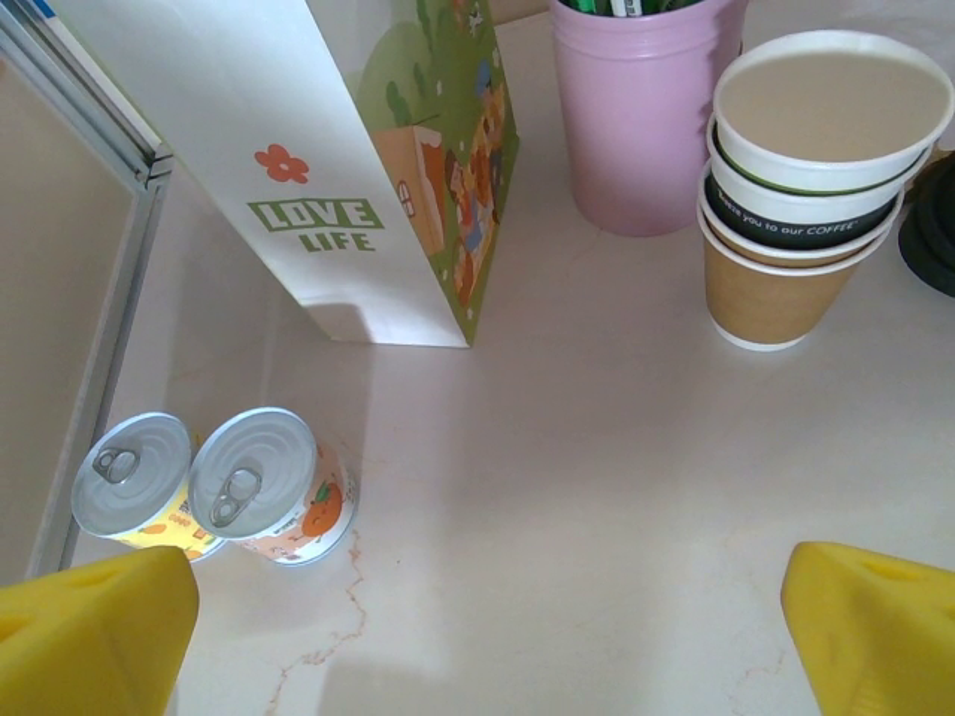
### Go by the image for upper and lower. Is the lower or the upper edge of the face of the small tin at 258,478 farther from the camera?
The upper edge

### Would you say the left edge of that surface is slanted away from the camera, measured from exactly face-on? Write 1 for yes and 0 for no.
1

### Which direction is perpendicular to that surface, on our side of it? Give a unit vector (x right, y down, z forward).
[-0.21, -0.50, -0.84]

